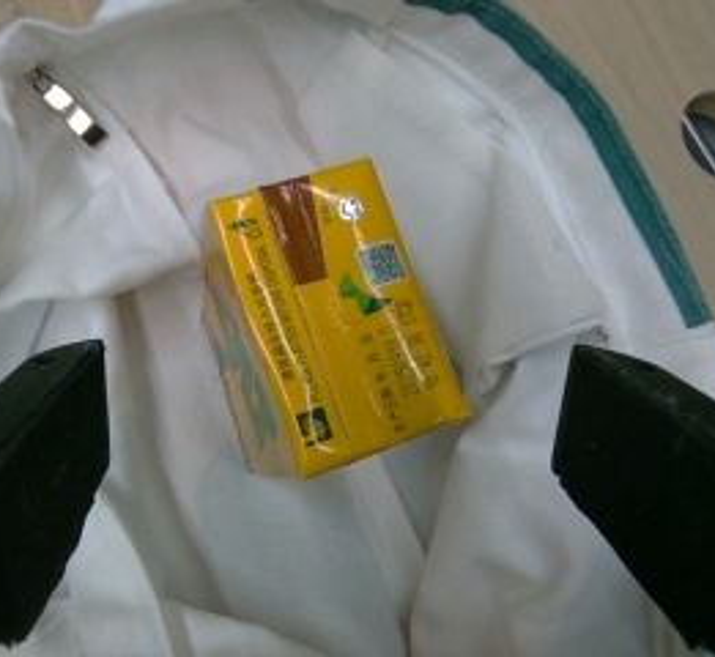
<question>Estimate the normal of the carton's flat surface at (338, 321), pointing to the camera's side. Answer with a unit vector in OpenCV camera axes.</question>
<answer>(0.26, -0.22, -0.94)</answer>
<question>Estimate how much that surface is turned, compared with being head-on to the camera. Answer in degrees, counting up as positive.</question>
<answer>13</answer>
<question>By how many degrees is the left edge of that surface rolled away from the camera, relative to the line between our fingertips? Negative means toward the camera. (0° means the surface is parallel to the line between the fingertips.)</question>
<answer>-6</answer>
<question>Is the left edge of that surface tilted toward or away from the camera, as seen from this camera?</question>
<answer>toward</answer>
